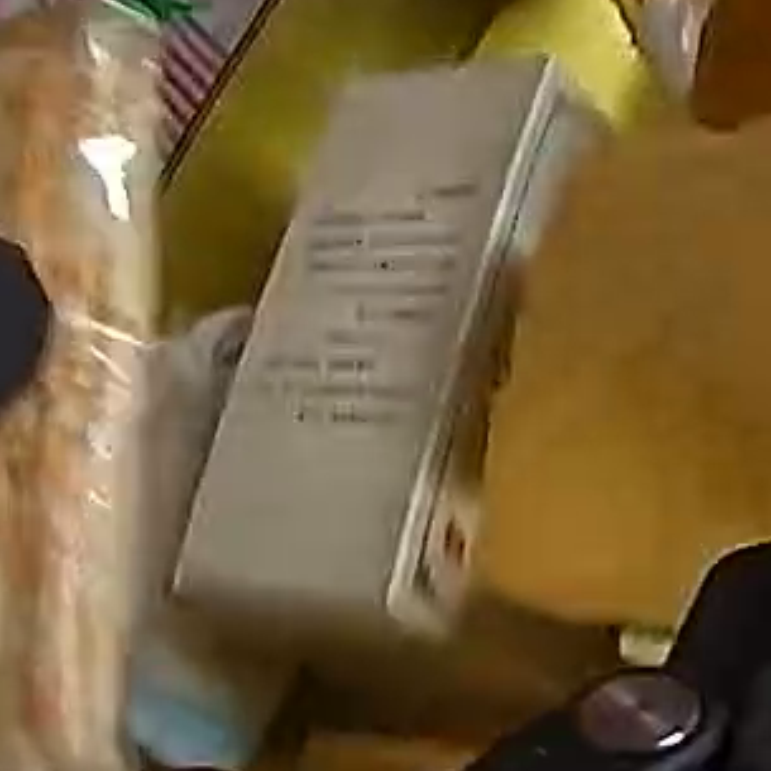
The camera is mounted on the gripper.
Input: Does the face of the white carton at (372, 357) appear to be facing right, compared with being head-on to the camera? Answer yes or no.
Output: No.
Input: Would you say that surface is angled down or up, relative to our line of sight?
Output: Up.
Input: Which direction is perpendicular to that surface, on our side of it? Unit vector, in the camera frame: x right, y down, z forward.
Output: [-0.62, -0.44, -0.66]
